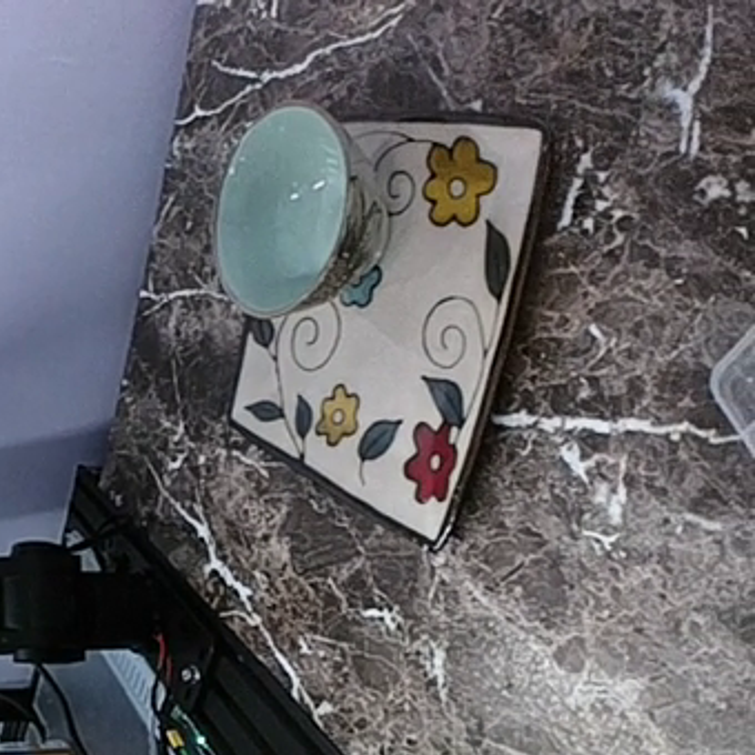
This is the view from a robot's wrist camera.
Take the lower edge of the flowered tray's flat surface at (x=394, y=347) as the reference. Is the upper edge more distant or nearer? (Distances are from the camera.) More distant.
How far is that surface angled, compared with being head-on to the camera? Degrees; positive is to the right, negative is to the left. -45
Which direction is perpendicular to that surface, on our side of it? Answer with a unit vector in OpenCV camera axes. x=-0.71, y=-0.16, z=-0.68
